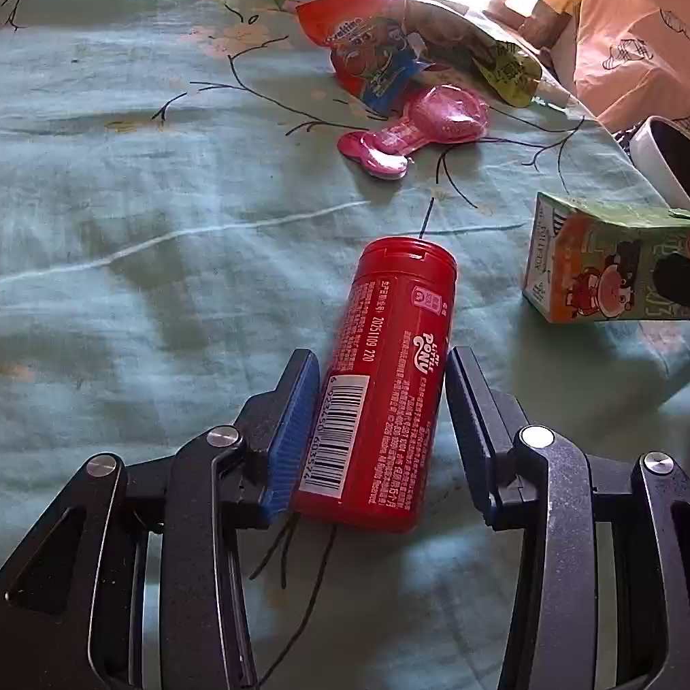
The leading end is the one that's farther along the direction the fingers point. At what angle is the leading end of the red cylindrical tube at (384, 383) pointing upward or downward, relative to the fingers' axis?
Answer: Upward by 36°.
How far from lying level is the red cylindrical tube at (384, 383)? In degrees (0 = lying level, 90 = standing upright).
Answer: 1°.
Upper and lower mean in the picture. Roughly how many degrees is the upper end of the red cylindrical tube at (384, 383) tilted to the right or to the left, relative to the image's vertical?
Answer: To the right by 14°.
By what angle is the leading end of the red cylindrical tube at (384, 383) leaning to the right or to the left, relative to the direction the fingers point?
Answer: To the right by 16°.
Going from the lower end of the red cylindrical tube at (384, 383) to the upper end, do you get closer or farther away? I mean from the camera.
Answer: Farther away.
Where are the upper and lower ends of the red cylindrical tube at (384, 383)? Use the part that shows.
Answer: (417, 239) and (348, 525)
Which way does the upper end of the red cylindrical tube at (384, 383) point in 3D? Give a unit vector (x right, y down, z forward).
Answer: x=0.26, y=-0.87, z=0.41
